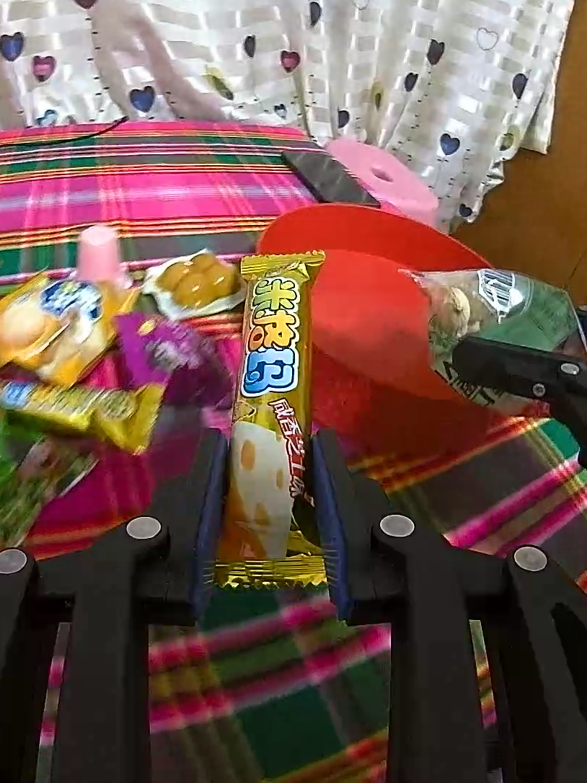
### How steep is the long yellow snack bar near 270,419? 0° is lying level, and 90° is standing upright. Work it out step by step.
Ends: lower 258,588; upper 281,249
Axis, upper to lower (right, down, forward): (-0.03, 0.87, -0.49)
Up: (0.23, -0.63, -0.74)
Result: 12°.

